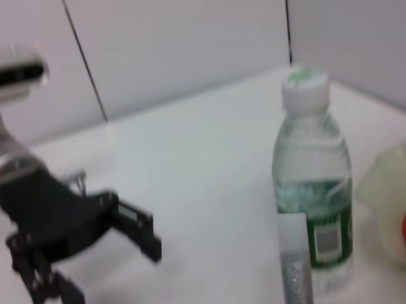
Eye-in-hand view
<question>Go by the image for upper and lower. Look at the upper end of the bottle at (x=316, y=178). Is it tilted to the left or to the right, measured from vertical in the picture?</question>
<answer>To the left.</answer>
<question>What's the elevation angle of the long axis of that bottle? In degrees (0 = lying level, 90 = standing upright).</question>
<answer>80 degrees.</answer>
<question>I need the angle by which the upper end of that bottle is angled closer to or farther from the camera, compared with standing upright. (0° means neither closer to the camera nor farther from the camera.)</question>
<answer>Farther from the camera by 9 degrees.</answer>
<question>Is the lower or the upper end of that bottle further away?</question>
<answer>The lower end.</answer>
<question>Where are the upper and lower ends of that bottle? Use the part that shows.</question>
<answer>(x=298, y=70) and (x=337, y=293)</answer>
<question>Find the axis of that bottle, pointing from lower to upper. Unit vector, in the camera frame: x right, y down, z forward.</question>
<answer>[-0.25, -0.92, -0.30]</answer>
